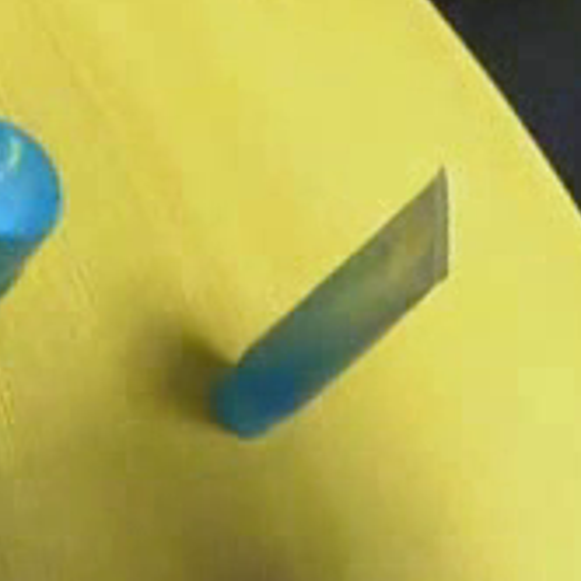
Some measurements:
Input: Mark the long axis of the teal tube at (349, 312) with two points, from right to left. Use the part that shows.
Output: (467, 191) and (220, 427)
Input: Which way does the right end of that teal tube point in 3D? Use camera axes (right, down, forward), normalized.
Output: [0.51, -0.54, -0.66]
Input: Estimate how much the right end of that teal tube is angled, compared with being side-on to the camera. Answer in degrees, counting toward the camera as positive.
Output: 41
